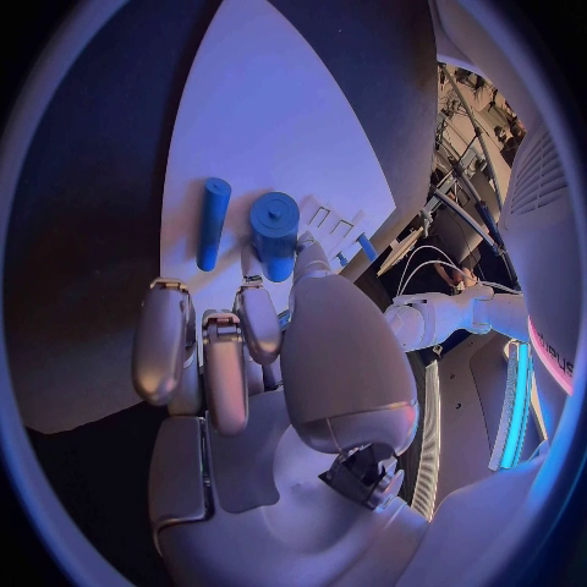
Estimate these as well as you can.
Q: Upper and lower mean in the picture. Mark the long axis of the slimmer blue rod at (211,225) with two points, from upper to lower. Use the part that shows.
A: (220,179) and (204,271)
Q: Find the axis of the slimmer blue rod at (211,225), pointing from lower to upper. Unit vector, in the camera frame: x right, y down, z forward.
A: x=0.48, y=-0.57, z=-0.67
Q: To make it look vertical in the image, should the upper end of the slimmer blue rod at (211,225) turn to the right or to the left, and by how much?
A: turn it 10 degrees left
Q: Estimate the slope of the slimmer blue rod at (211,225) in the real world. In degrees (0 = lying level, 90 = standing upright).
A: 0 degrees
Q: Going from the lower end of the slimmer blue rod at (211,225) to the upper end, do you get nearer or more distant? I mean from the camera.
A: nearer
